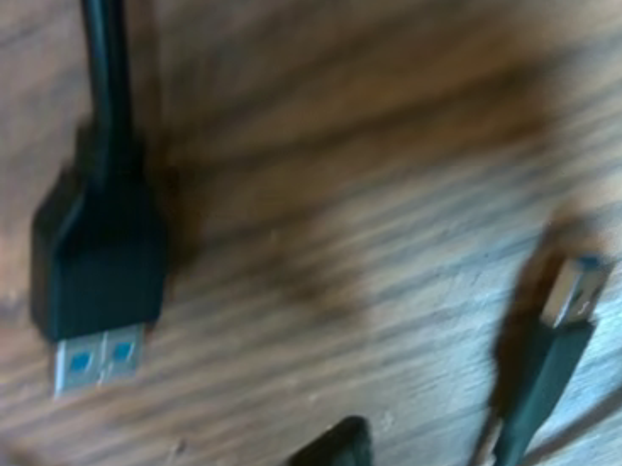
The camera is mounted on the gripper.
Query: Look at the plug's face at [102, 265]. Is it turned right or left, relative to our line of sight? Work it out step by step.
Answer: Normal (right, down, forward): x=0.44, y=0.46, z=-0.77
Result: right
